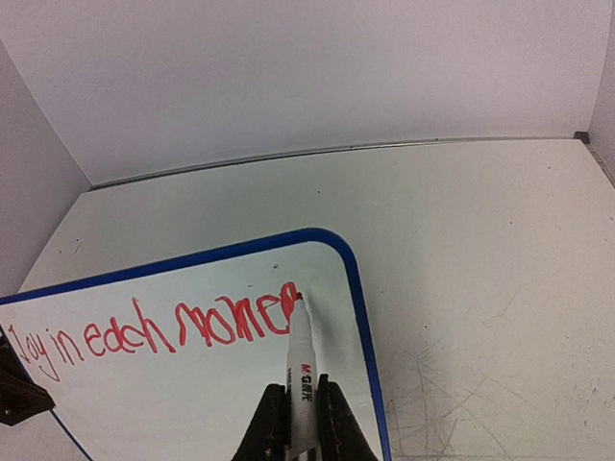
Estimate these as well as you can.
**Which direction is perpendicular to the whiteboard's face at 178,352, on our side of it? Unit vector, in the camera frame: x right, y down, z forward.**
(-0.07, 0.23, -0.97)

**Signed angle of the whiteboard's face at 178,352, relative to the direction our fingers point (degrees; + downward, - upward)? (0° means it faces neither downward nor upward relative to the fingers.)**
-13

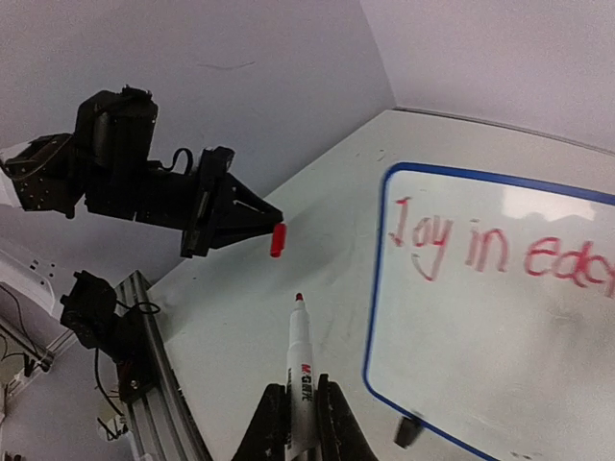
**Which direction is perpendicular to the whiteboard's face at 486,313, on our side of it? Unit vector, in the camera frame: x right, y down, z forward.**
(-0.75, 0.16, -0.65)

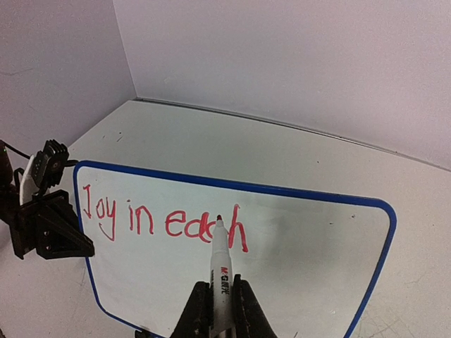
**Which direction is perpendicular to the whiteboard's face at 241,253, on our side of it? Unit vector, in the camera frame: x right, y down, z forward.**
(-0.26, 0.19, -0.95)

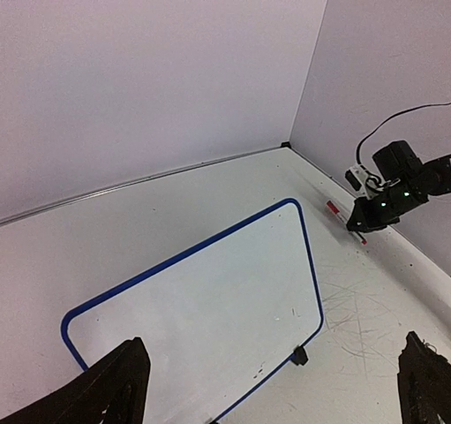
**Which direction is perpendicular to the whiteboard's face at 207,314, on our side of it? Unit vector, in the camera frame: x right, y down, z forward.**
(0.58, 0.06, -0.81)

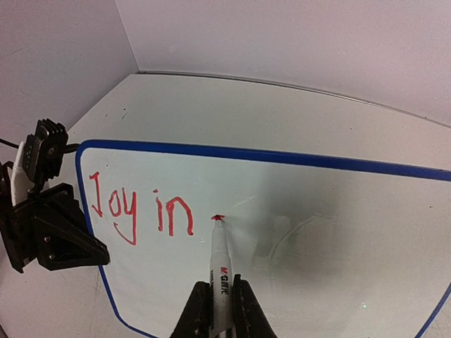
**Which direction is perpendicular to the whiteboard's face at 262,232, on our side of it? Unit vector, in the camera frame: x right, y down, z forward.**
(-0.26, 0.30, -0.92)

